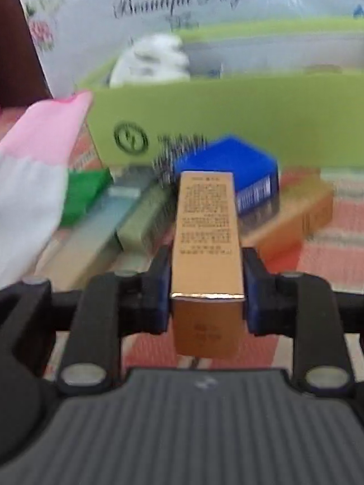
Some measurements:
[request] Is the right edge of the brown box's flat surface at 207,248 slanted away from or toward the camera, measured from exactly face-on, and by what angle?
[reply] 0 degrees.
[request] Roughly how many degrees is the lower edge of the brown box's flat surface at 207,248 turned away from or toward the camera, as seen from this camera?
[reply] Toward the camera by 50 degrees.
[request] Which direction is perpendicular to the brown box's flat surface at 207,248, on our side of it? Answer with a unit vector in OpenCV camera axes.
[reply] x=-0.03, y=-0.77, z=-0.63
